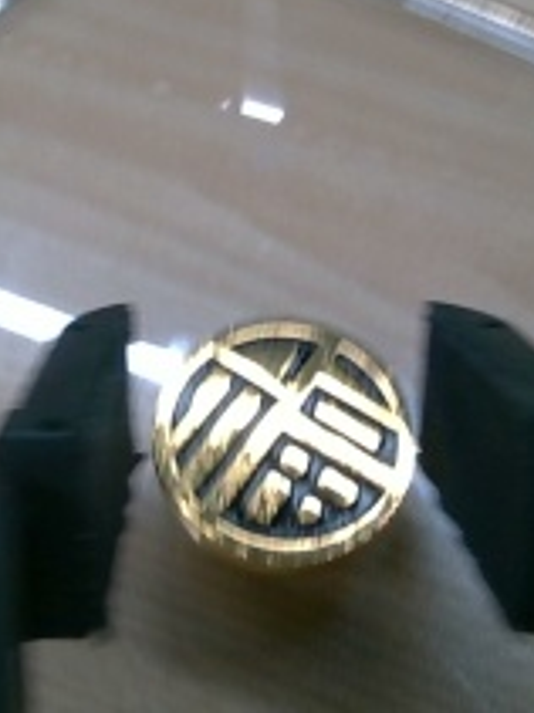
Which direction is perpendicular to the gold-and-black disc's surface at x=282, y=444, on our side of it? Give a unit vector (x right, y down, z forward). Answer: [0.04, -0.43, -0.90]
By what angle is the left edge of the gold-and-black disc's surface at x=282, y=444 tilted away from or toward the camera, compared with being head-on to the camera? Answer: Toward the camera by 4°.
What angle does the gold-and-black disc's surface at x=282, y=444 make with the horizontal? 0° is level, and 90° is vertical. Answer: 3°.
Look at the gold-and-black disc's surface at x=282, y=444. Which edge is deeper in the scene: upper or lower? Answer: The upper edge.
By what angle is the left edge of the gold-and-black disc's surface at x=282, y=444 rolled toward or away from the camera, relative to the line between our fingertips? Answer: Away from the camera by 2°.
